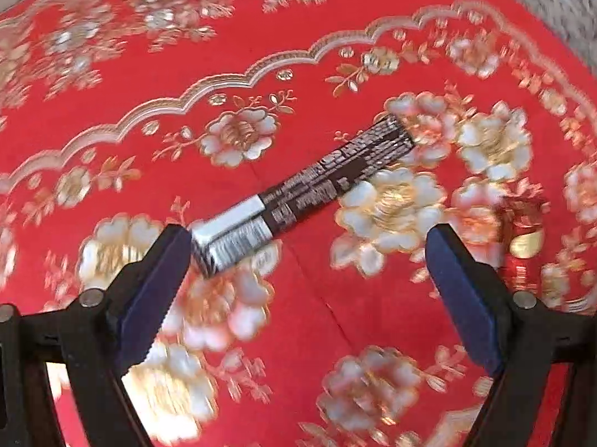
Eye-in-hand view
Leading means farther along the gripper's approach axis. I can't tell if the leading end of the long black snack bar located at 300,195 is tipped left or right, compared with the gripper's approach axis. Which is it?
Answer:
Right.
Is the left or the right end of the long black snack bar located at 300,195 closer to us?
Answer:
Left.
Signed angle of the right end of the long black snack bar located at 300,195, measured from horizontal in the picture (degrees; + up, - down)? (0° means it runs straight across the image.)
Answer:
31
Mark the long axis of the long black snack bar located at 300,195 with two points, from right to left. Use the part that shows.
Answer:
405,129 and 193,258
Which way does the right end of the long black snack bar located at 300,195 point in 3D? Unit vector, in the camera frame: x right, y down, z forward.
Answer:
x=0.83, y=-0.53, z=0.18
